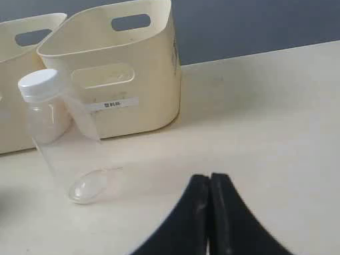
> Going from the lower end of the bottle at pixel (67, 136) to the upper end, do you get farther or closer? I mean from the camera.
closer
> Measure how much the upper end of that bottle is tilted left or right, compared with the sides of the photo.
left by 23 deg
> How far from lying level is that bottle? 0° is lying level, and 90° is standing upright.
87 deg
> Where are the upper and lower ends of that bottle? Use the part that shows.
(38, 70) and (94, 201)
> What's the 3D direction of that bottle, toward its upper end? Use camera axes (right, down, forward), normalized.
(-0.17, -0.80, -0.57)
